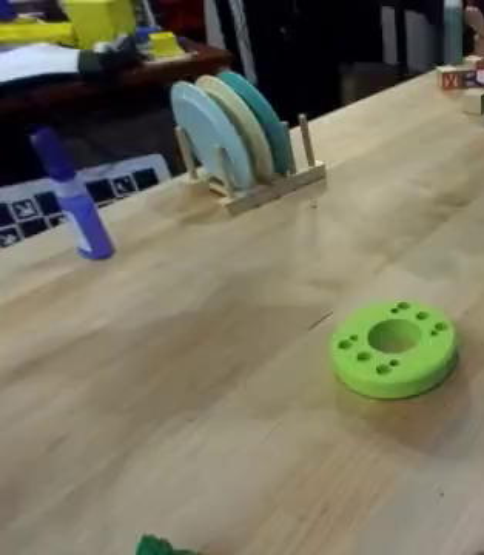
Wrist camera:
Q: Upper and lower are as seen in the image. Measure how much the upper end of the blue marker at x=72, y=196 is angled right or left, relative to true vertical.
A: 0°.
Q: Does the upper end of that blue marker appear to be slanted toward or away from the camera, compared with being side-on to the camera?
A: Toward the camera.
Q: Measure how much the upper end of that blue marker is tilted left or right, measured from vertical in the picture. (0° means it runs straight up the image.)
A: 24° left.
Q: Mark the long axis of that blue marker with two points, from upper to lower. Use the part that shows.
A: x=42, y=128 and x=101, y=259
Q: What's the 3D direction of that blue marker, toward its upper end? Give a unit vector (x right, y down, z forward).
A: (-0.23, -0.85, -0.48)
